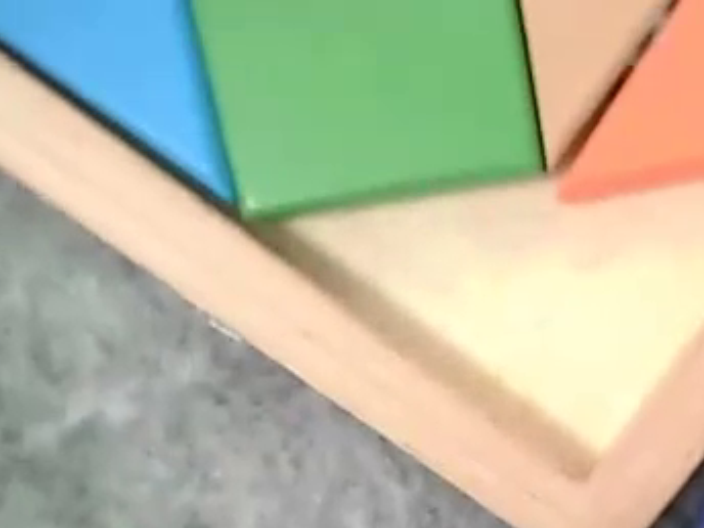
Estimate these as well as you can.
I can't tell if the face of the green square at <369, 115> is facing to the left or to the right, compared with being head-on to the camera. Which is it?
to the left
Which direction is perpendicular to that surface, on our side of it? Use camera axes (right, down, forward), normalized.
(-0.25, -0.02, -0.97)
